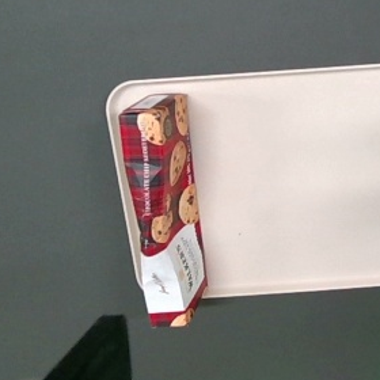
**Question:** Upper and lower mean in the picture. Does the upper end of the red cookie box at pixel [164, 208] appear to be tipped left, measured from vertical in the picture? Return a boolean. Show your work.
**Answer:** Ends: upper [148, 95]; lower [182, 325]
Result: true

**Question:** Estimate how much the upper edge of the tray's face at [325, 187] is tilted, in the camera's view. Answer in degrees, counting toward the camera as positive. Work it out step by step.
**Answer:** Normal (right, down, forward): x=-0.21, y=0.35, z=-0.91
Result: 21

